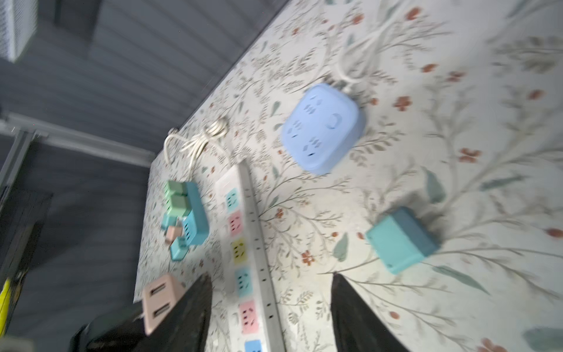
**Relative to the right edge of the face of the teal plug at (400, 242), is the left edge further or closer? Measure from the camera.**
further

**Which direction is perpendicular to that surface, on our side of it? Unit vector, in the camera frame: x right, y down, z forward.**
[-0.68, -0.18, -0.71]

